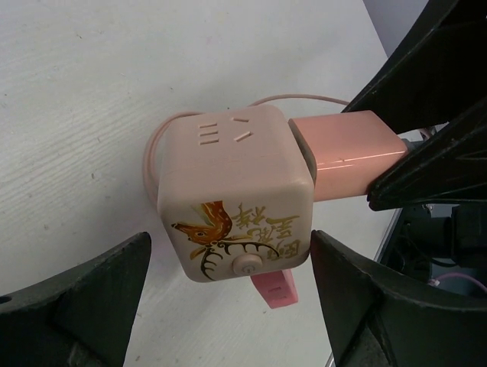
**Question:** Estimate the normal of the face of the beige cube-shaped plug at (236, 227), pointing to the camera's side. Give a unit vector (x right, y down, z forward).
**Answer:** [0.12, 0.62, -0.77]

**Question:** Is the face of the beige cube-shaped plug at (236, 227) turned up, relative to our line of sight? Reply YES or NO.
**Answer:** NO

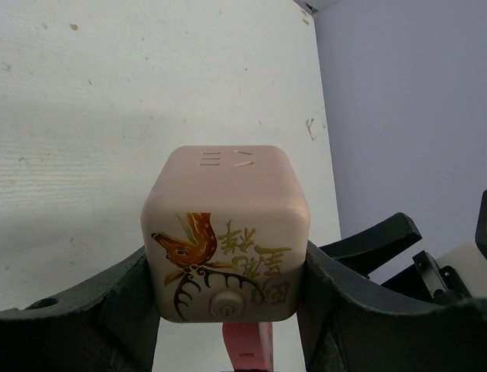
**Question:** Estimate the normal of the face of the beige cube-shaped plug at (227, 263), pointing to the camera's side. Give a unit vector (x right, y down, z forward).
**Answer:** [0.03, 0.41, -0.91]

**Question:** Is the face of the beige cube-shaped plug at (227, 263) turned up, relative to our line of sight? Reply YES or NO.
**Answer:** NO

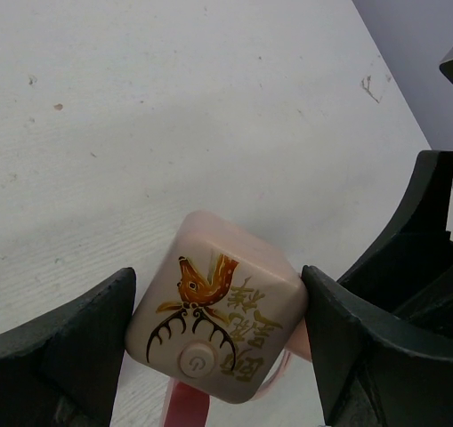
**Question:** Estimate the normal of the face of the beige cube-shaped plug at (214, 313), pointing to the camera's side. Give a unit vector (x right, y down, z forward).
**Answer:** [0.07, 0.08, -0.99]

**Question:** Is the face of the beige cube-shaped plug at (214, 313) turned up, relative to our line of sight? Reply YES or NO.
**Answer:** NO

